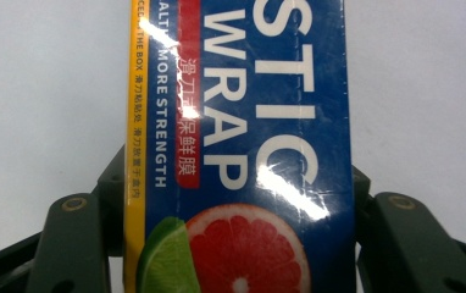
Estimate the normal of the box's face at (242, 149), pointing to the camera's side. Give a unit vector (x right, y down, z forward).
[0.10, -0.02, -0.99]

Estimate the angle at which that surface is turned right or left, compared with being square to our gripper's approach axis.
0°.

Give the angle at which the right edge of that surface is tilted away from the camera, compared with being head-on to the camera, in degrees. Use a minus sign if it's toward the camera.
8

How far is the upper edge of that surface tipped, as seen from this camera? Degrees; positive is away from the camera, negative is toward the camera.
0

